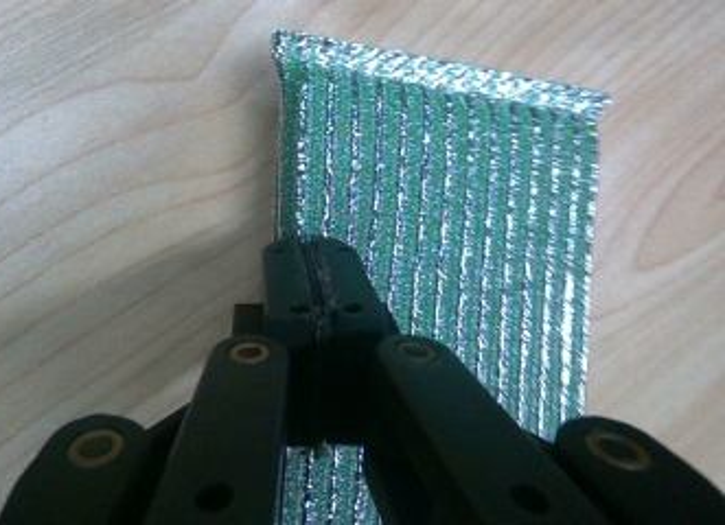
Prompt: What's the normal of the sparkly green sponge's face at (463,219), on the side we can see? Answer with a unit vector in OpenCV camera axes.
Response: [0.32, 0.01, -0.95]

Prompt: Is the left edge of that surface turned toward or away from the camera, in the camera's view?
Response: Toward

